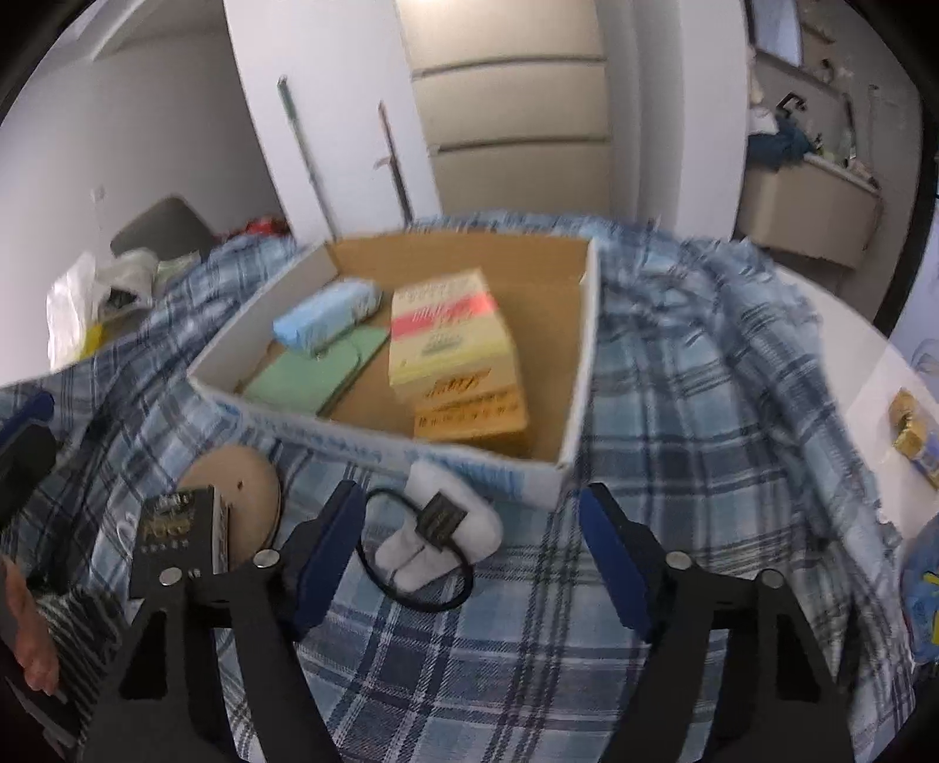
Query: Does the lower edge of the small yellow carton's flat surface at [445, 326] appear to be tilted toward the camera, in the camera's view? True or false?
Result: true
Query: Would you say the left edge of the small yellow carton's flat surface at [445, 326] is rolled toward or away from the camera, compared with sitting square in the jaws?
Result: away from the camera
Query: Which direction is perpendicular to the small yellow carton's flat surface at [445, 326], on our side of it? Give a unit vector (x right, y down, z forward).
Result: [-0.22, -0.73, -0.65]
